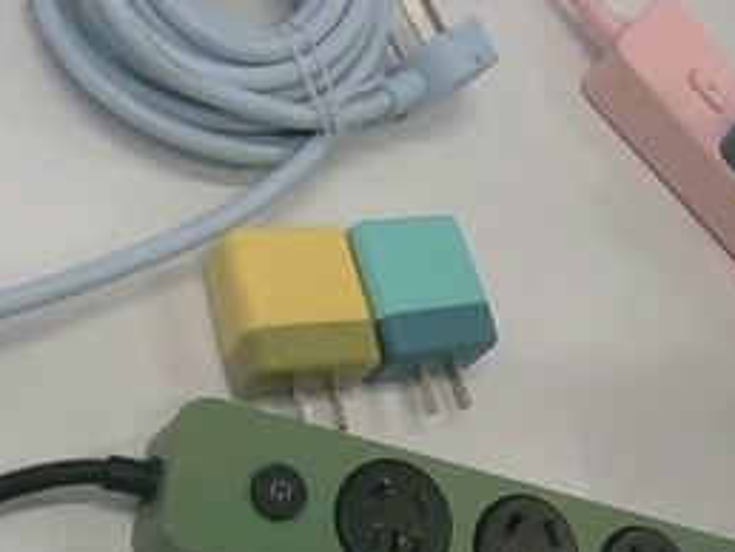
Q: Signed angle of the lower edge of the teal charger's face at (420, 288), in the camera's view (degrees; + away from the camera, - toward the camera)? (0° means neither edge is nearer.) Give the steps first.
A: Normal (right, down, forward): x=0.38, y=-0.45, z=-0.81
Result: -29
